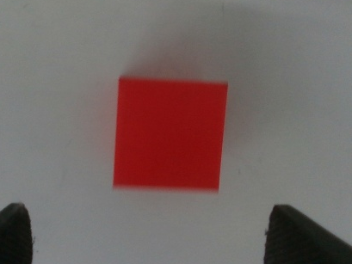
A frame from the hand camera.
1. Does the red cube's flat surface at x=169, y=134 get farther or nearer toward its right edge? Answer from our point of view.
Farther
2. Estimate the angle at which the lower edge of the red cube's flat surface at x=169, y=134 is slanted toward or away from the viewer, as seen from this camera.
7 degrees away
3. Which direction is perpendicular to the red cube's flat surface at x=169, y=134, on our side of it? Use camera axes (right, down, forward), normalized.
x=0.16, y=0.12, z=-0.98
